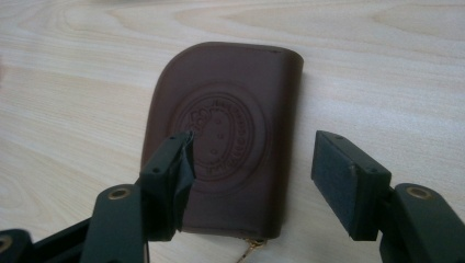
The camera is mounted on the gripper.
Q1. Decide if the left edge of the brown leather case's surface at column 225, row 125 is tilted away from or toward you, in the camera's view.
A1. Away

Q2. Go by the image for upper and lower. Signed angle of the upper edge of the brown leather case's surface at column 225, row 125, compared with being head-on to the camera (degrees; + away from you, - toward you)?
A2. 10

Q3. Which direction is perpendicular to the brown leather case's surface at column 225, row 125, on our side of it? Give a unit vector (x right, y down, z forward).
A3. x=-0.34, y=-0.14, z=-0.93

